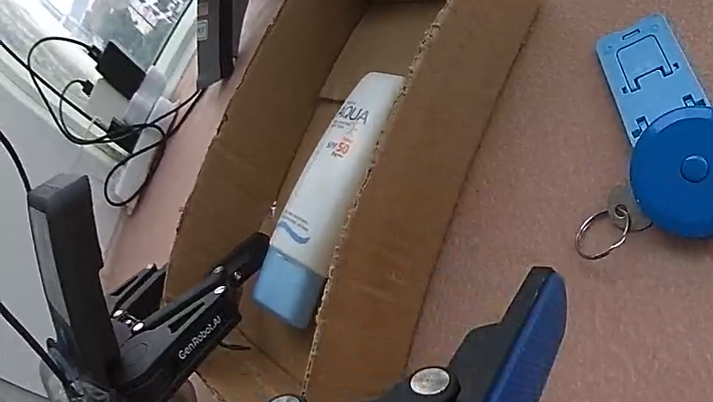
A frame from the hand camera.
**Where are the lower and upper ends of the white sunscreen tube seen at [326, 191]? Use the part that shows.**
[279, 318] and [387, 69]

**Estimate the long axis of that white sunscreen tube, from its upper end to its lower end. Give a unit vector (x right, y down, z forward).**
(-0.43, 0.89, -0.15)

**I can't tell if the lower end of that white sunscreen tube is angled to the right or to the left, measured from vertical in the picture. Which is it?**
left

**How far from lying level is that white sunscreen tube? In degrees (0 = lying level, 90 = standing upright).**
4 degrees

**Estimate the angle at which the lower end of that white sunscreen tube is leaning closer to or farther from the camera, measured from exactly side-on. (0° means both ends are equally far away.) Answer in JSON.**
{"direction": "closer", "degrees": 8}

